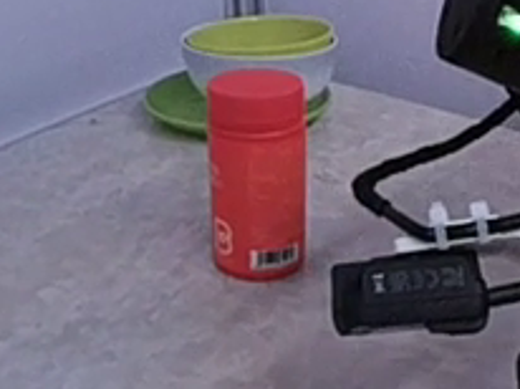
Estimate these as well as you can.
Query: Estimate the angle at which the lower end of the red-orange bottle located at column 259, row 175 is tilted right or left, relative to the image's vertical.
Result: right by 3 degrees
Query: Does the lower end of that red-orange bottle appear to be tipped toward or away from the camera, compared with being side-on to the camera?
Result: away
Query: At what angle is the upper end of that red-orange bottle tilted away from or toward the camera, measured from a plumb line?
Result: away by 2 degrees
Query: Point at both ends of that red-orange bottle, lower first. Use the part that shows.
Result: column 263, row 279 and column 252, row 71
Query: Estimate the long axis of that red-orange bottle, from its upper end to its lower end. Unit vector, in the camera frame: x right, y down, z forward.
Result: (0.04, 0.92, 0.39)
